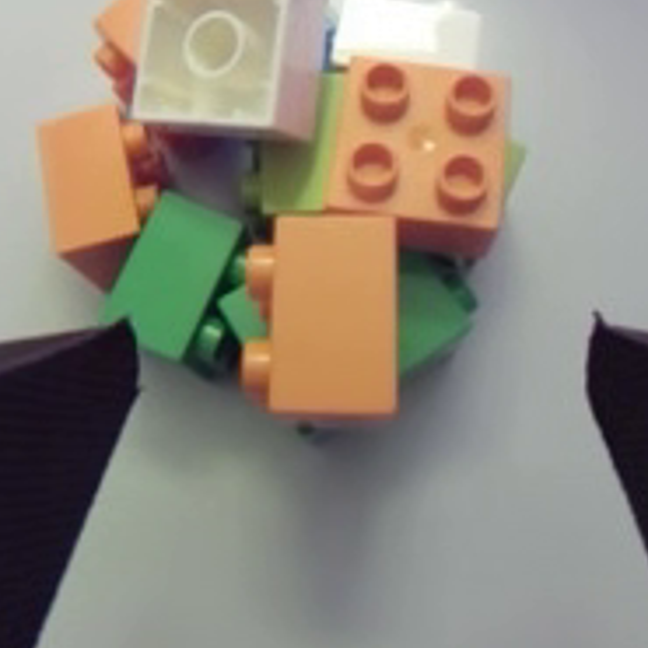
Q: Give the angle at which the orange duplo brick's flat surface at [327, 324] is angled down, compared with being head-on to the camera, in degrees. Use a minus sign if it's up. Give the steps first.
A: Normal (right, down, forward): x=-0.04, y=-0.19, z=-0.98
Result: -11
